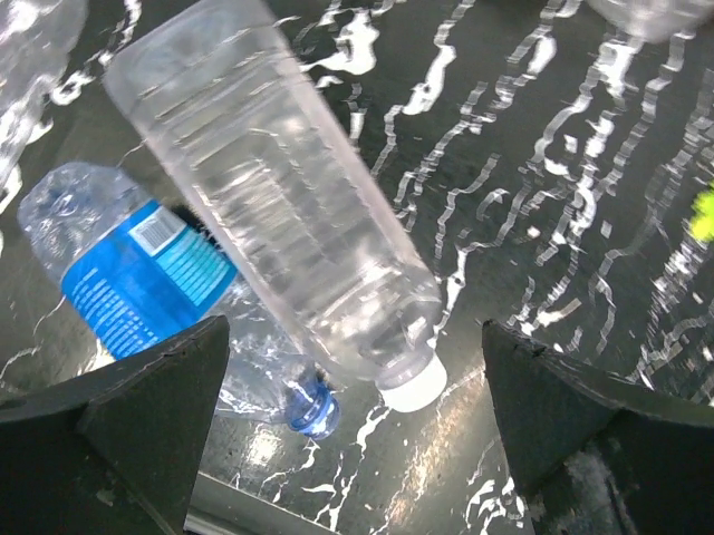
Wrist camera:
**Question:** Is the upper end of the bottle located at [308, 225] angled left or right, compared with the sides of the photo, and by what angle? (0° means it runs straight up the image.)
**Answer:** 35 deg left

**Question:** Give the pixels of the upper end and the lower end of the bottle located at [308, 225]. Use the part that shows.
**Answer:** [168, 21] and [430, 402]

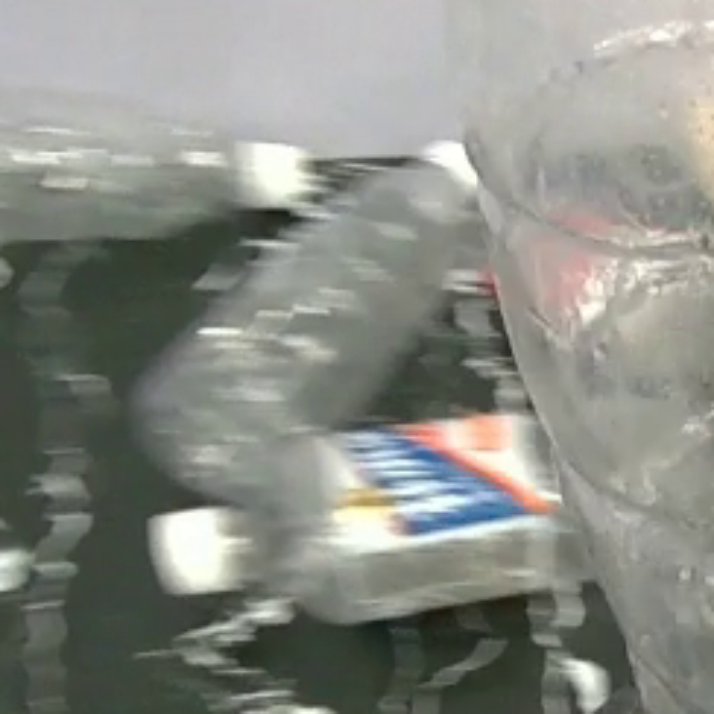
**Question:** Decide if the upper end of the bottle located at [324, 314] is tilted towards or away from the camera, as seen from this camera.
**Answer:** away

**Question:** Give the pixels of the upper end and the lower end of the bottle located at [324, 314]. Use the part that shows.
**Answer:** [470, 157] and [173, 477]

